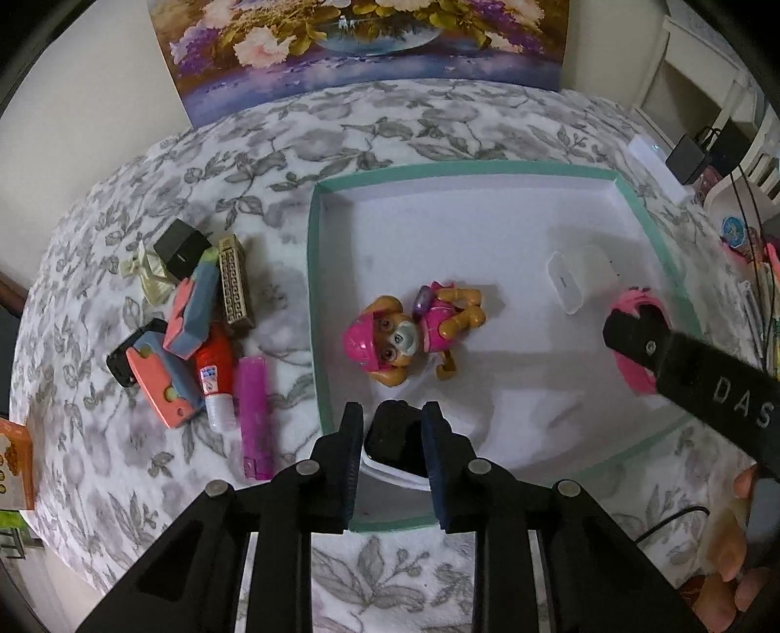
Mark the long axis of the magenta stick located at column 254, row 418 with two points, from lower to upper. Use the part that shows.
column 262, row 480 and column 250, row 356

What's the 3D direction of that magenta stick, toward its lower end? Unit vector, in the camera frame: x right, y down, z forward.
[0.17, 0.91, -0.38]

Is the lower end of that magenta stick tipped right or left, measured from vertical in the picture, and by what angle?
Right by 5 degrees

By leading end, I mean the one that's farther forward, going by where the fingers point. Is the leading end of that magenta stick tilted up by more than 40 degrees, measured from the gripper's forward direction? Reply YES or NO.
YES

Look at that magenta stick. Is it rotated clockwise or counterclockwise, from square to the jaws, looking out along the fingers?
Counterclockwise

